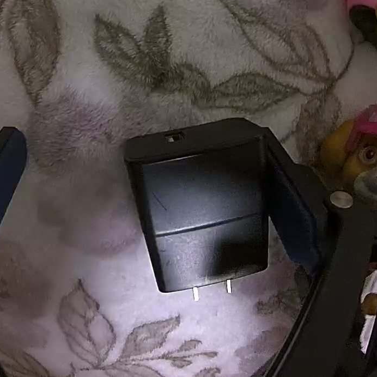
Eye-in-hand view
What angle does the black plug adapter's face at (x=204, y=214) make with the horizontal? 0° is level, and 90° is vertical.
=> 8 degrees
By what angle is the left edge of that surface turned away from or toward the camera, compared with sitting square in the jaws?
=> Away from the camera by 2 degrees
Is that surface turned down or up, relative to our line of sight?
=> Down
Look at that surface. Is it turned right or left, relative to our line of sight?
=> Right
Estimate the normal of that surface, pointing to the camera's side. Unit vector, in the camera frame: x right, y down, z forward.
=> x=0.14, y=0.44, z=-0.89
